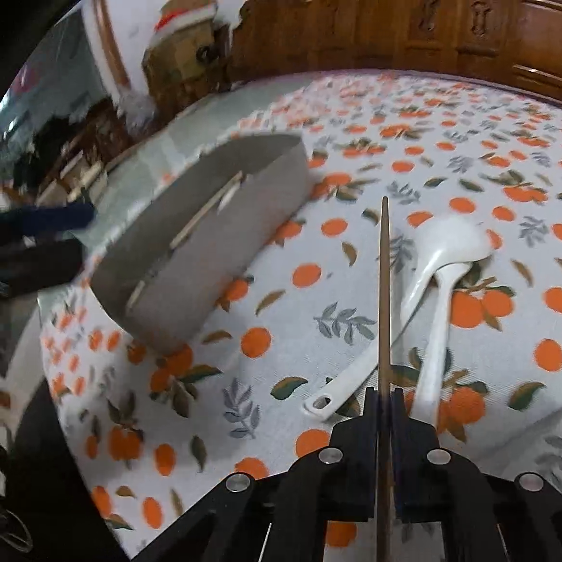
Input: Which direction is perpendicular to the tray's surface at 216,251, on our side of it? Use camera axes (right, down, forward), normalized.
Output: x=0.73, y=0.30, z=-0.62
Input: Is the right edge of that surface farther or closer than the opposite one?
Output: Farther
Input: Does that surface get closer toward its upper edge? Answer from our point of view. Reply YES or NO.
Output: YES
